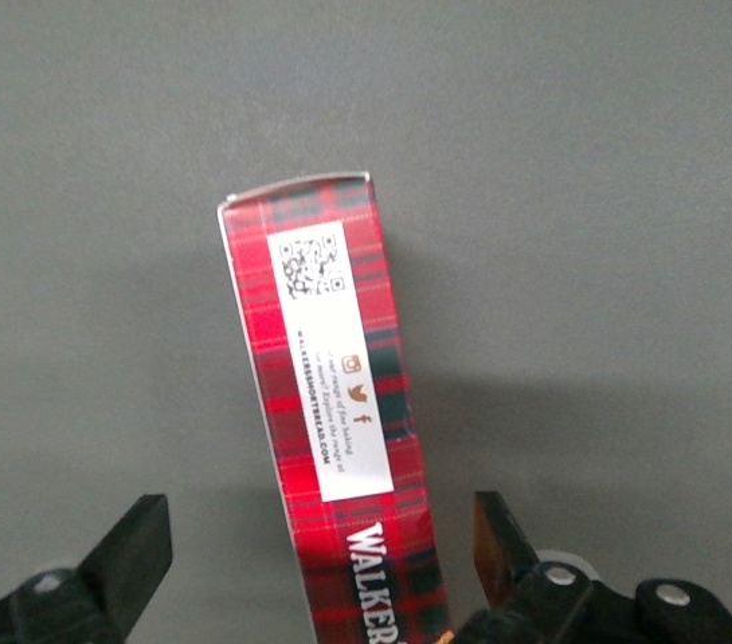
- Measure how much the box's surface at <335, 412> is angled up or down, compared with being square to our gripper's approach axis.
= 0 degrees.
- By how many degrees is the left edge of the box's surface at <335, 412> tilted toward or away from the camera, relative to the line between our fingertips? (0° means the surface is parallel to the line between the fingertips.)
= Away by 1 degree.
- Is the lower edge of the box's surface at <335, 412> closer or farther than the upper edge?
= Farther.
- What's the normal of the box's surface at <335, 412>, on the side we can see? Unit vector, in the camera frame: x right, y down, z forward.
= [0.01, 0.16, -0.99]
